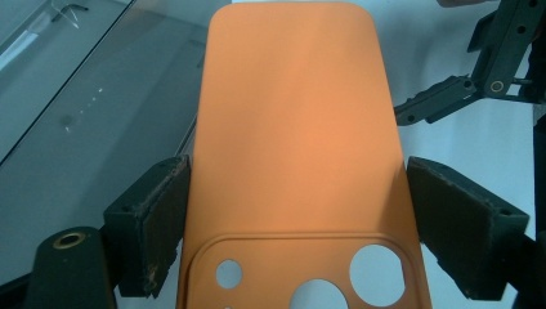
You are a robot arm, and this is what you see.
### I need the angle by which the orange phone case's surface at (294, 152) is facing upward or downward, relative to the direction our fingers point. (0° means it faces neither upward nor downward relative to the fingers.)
41° upward

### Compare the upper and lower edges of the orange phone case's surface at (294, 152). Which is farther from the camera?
The upper edge

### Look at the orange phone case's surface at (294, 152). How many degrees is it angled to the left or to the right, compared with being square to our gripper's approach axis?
1° to the right

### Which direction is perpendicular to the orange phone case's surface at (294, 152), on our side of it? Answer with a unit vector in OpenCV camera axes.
(0.01, -0.40, -0.92)

